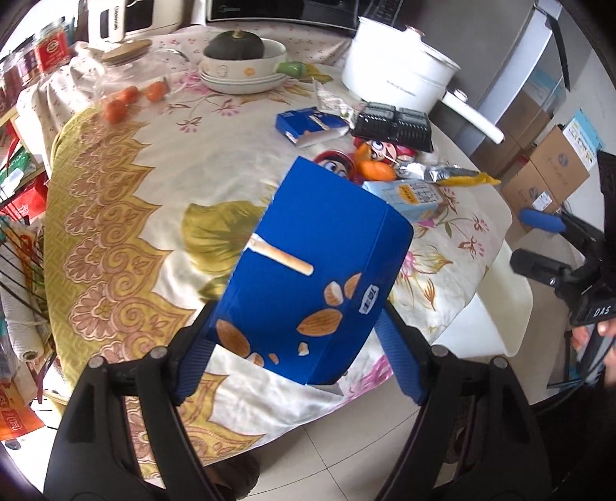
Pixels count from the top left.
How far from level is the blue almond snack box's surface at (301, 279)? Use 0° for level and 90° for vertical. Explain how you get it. Normal (right, down, forward): [0.10, -0.12, -0.99]
Up: [0.23, -0.43, -0.87]
Result: 21 deg.
